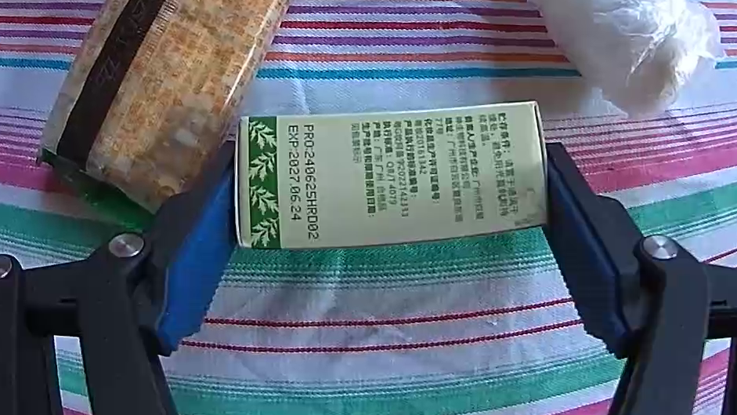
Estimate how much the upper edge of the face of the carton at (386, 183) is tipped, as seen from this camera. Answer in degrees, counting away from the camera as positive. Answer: 4
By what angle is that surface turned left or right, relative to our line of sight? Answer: right by 2°
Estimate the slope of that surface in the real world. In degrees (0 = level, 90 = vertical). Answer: 5°
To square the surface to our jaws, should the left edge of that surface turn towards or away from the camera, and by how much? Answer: turn it away from the camera by 2°
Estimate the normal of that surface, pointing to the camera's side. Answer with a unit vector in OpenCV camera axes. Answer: [0.00, -0.01, -1.00]
